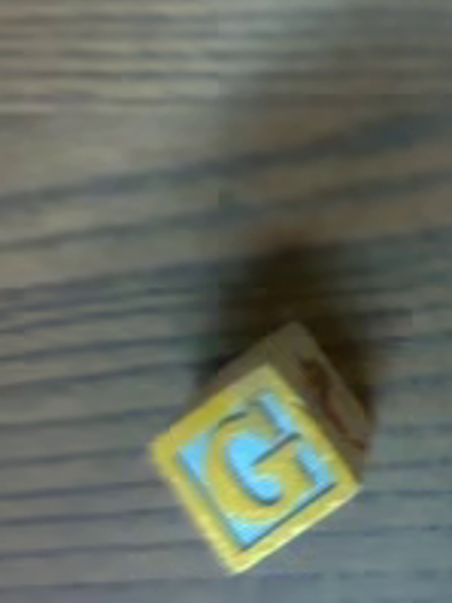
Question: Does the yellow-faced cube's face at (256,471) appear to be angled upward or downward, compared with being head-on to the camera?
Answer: Down.

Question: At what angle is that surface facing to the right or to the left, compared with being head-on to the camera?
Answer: 10° left.

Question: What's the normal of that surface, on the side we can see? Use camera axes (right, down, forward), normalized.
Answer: [-0.20, 0.19, -0.96]

